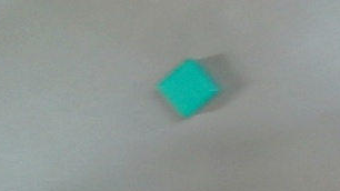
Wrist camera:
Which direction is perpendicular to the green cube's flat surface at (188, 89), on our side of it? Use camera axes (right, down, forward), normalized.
(-0.31, 0.01, -0.95)

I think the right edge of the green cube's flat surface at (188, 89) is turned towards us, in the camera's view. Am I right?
yes

